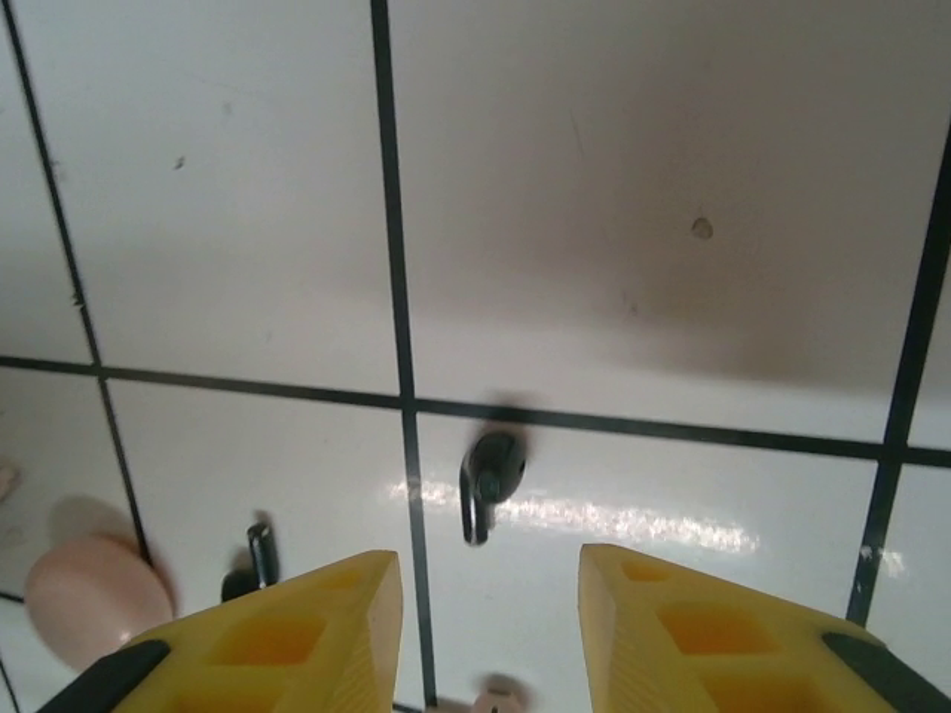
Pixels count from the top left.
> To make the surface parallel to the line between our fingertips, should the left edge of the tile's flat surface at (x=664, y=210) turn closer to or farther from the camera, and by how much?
turn it 18° closer to the camera
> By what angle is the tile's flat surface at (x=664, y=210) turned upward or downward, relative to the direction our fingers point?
8° up
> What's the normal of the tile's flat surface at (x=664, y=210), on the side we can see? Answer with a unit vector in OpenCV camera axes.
[-0.32, 0.30, -0.90]
